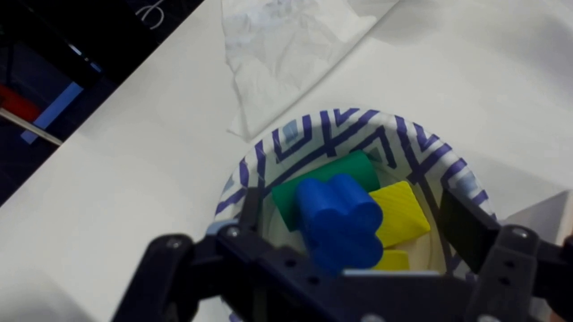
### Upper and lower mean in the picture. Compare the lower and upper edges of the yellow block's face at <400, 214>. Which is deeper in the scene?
upper

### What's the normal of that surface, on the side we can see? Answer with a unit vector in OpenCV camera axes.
(-0.05, -0.31, -0.95)

